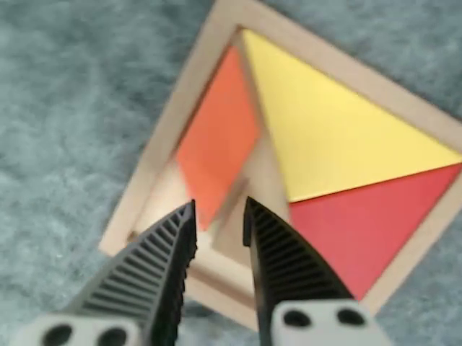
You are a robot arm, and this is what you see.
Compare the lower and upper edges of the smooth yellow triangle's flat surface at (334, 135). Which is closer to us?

the upper edge

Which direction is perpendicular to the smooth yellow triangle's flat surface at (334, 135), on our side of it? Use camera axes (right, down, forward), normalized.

x=-0.11, y=0.28, z=-0.95

